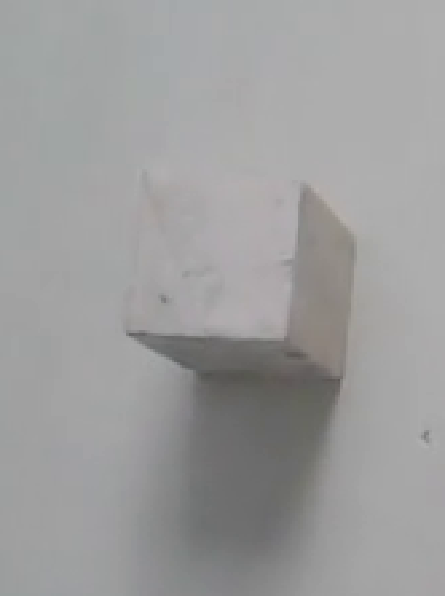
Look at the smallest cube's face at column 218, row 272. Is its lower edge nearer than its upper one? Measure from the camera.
yes
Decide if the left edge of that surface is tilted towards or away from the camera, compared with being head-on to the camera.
away
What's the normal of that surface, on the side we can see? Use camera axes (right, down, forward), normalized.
x=-0.38, y=-0.29, z=-0.88
